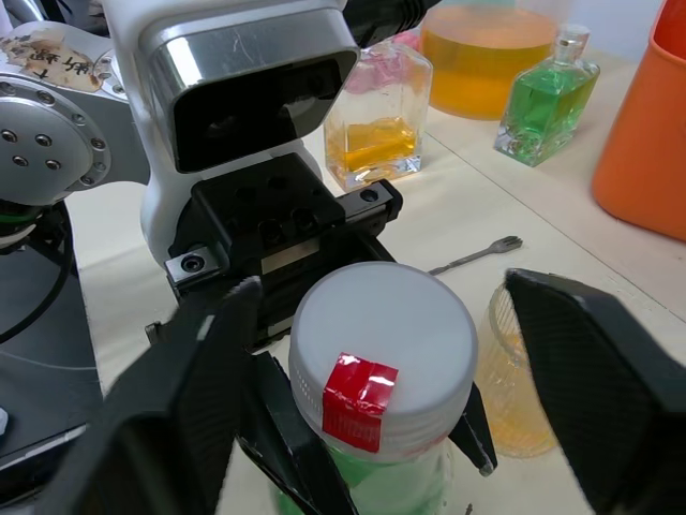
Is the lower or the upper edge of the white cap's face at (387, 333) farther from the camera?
The upper edge.
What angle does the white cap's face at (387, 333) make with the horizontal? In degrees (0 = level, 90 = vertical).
1 degree.
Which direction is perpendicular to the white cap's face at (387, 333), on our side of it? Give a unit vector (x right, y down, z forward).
x=0.02, y=-0.70, z=-0.71
